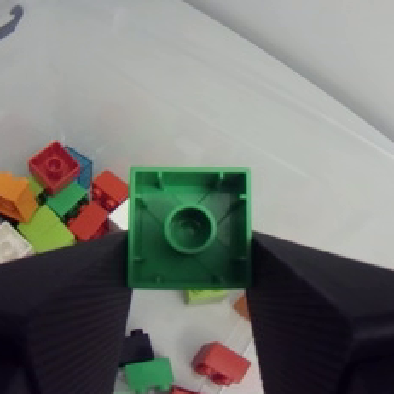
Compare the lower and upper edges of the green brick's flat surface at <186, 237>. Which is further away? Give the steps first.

Normal (right, down, forward): [0.02, -0.36, -0.93]
Result: the upper edge

